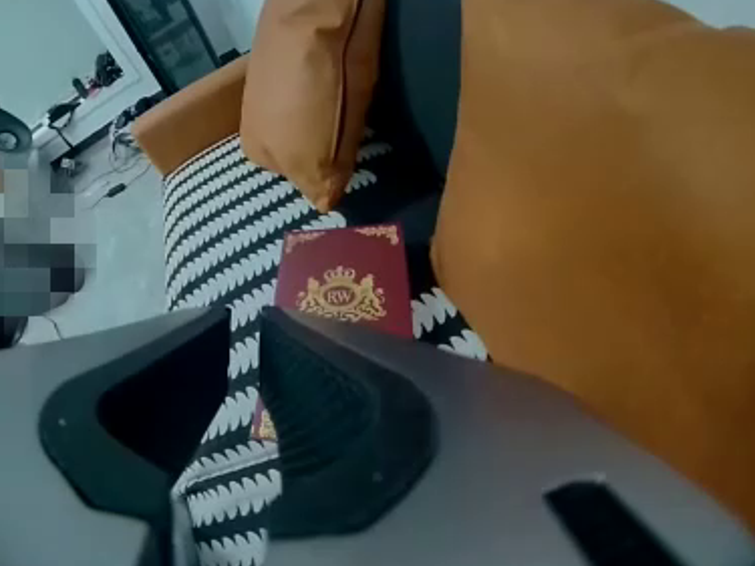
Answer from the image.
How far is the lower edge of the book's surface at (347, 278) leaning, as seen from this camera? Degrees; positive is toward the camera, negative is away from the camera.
23
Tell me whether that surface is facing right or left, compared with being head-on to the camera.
Left.
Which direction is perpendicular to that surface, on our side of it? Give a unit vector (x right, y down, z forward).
(-0.07, -0.38, -0.92)
